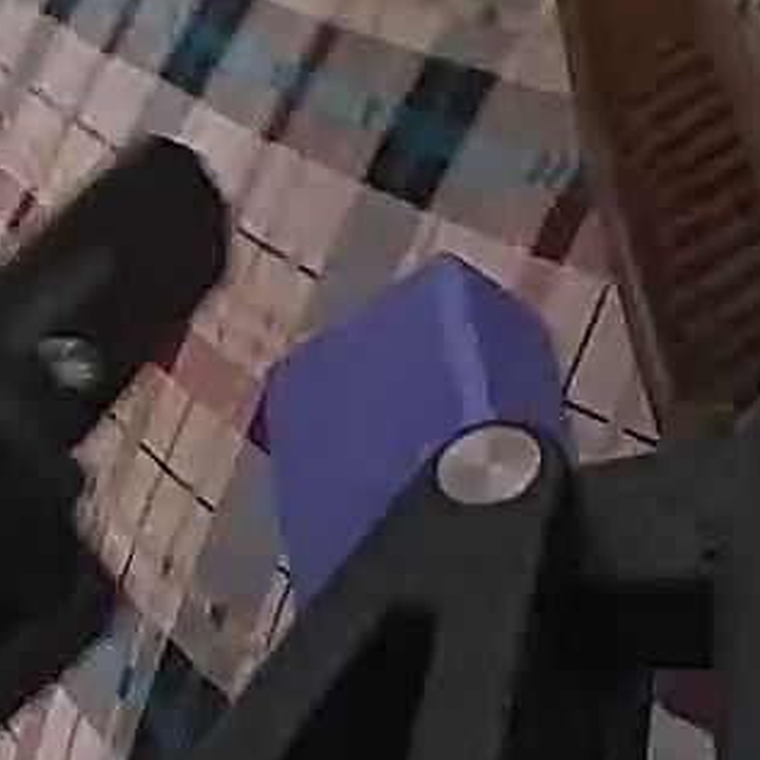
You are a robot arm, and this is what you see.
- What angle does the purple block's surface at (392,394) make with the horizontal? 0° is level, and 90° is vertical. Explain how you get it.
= Normal (right, down, forward): x=-0.71, y=-0.37, z=-0.60
Up: x=-0.71, y=-0.37, z=-0.60
Result: 0 degrees
